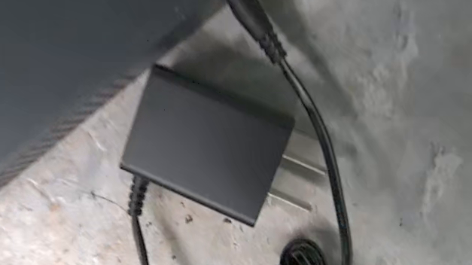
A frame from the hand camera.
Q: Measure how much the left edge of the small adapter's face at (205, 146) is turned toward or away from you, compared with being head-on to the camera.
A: 8° away
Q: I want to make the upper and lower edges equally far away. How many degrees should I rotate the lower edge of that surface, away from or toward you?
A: turn it 7° toward me
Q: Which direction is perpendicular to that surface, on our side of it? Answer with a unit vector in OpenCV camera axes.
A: [-0.08, 0.09, -0.99]
